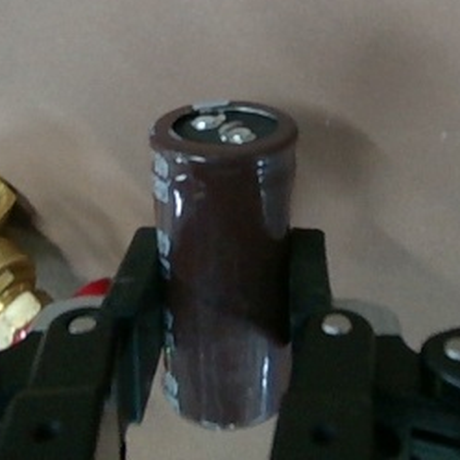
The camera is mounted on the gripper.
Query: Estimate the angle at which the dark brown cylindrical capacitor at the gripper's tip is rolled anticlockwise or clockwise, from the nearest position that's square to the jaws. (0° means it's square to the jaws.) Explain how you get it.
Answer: Ends: lower x=237, y=426; upper x=219, y=103
Axis, upper to lower (right, down, forward): [0.06, 0.89, 0.45]
Fingers: [0.06, -0.36, 0.93]
Result: anticlockwise by 1 deg
